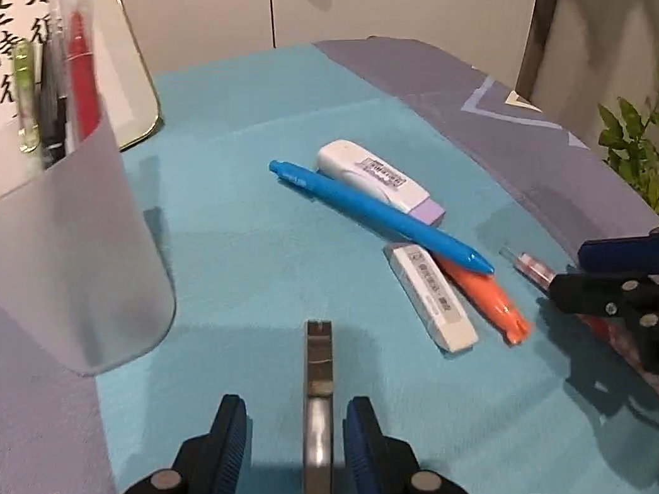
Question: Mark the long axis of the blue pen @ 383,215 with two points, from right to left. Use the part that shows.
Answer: 493,272 and 269,165

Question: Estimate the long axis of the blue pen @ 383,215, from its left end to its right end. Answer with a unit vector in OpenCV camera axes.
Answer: [0.74, 0.42, -0.52]

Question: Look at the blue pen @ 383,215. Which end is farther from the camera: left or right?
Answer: left

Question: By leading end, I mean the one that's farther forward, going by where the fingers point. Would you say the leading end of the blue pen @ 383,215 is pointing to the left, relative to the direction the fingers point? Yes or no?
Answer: yes

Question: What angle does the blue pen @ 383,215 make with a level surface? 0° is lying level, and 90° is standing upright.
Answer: 7°

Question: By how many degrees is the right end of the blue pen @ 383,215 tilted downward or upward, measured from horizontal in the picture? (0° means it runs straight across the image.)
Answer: down by 26°

